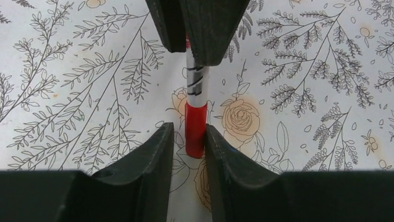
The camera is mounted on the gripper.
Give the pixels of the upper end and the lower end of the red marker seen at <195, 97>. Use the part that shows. <193, 36> and <197, 157>
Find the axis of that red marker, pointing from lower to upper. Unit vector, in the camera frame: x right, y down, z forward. [-0.02, -0.68, -0.73]
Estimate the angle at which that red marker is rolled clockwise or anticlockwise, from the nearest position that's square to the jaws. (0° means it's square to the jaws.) 2° anticlockwise
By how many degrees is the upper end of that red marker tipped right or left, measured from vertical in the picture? 2° left
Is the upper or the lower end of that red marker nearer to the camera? upper
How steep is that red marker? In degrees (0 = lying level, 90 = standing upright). 61°
